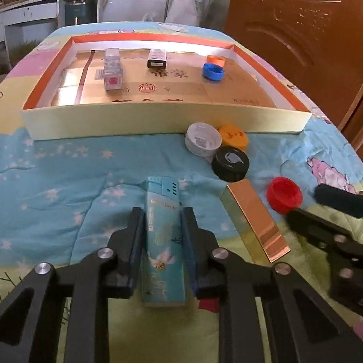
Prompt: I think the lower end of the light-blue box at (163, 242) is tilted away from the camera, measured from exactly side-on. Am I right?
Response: no

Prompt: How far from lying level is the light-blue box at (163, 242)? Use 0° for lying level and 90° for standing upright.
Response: 3 deg

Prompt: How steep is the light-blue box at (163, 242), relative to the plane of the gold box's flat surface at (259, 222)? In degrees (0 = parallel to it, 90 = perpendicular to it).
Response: 2 deg

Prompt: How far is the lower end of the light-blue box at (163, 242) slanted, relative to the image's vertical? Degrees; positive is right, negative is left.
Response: 1

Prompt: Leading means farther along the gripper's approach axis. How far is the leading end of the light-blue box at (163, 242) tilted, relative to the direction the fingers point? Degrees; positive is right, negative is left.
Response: -1

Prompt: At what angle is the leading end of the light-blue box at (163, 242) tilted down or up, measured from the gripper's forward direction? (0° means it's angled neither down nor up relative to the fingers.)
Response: 37 deg up

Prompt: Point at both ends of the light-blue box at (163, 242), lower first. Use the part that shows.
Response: (165, 307) and (162, 176)

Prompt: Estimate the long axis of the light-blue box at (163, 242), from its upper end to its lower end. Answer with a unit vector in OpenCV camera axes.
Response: (0.07, 0.85, -0.53)

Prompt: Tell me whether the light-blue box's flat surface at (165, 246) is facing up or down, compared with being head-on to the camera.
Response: up

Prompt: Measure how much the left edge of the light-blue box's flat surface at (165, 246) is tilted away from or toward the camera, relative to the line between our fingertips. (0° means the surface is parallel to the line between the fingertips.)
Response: 10 deg toward

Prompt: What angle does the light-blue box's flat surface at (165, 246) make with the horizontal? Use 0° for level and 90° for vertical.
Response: 4 deg

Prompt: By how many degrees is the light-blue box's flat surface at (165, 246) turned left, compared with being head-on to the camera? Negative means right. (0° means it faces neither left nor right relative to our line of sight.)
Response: -12

